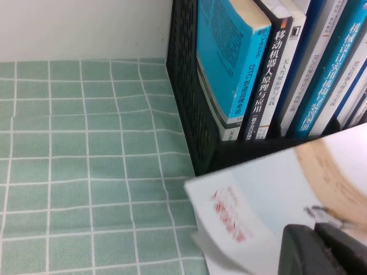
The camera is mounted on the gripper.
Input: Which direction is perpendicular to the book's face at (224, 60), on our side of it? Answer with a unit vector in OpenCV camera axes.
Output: [-0.96, 0.15, -0.22]
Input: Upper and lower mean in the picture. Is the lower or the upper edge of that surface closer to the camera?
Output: the upper edge
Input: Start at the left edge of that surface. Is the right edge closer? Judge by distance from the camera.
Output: yes
